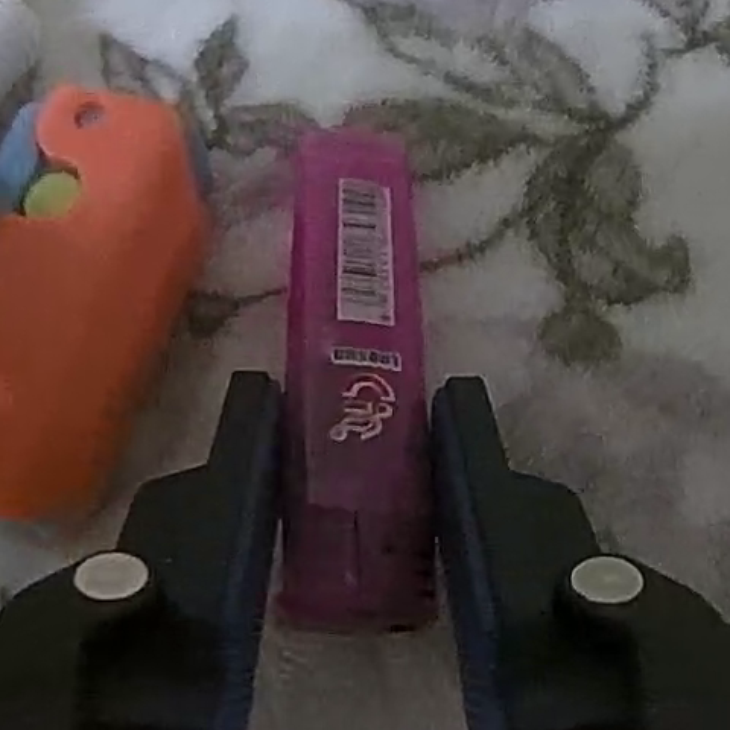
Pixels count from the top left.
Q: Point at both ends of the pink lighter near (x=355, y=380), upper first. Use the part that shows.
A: (x=350, y=129) and (x=359, y=630)
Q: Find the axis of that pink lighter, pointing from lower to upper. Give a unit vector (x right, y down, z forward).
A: [-0.02, -0.88, 0.47]
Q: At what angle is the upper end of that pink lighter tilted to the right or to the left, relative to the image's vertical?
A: left by 1 deg
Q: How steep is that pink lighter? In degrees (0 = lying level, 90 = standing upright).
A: 7 deg
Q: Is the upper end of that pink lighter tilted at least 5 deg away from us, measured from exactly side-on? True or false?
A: true
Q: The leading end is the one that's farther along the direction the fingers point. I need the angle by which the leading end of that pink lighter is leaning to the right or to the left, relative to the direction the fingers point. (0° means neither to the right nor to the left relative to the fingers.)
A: left by 1 deg
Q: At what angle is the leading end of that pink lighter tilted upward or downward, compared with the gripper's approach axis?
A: up by 34 deg
